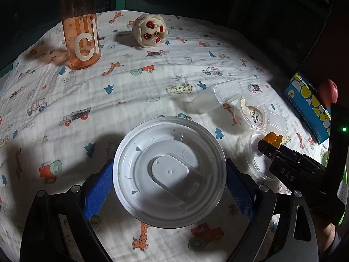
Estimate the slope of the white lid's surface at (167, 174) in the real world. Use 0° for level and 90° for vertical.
7°.
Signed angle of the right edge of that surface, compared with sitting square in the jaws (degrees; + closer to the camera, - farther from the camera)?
-2
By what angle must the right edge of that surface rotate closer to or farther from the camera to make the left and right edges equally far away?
Turn it closer to the camera by 3°.
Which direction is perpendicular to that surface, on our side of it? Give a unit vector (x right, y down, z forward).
[0.09, -0.44, -0.89]
